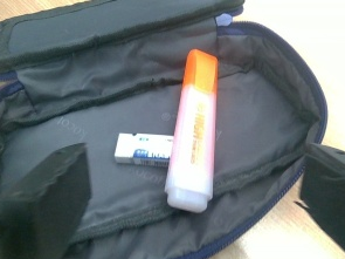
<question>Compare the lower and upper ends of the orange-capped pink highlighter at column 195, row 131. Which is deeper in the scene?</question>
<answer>upper</answer>
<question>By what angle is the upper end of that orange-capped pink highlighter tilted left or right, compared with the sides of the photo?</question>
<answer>6° right</answer>
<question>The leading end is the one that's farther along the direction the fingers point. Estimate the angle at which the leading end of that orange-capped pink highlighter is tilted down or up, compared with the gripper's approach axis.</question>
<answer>38° up</answer>
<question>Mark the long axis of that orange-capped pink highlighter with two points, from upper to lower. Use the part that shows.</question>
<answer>column 203, row 50 and column 186, row 210</answer>
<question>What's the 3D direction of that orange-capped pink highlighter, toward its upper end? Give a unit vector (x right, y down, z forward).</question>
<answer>(0.13, -0.79, 0.59)</answer>
